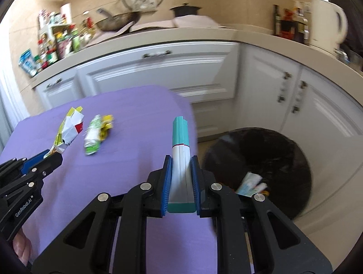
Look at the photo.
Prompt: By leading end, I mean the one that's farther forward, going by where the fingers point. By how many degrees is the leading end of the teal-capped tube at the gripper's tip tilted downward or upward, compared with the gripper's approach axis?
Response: 40° upward.

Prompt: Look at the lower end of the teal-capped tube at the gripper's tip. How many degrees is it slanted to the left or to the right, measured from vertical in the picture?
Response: 0°.

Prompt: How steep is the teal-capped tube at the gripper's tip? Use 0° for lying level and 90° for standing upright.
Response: 15°.

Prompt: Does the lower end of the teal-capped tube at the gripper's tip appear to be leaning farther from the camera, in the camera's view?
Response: No.

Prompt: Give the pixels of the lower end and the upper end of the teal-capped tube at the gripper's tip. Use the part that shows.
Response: (181, 213) and (180, 116)

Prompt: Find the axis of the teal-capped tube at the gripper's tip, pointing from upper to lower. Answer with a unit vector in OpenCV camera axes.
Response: [0.01, 0.86, -0.51]

